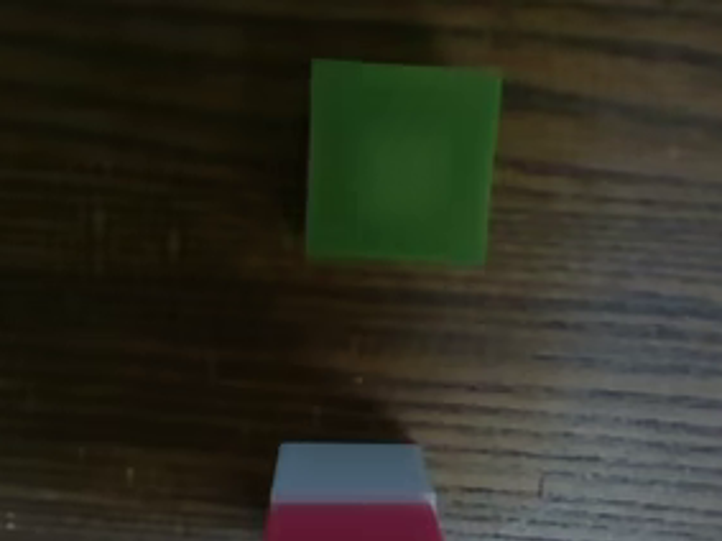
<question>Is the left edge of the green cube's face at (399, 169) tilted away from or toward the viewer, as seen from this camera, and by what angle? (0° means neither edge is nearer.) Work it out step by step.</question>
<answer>Normal (right, down, forward): x=0.04, y=0.05, z=-1.00
Result: toward by 5 degrees</answer>
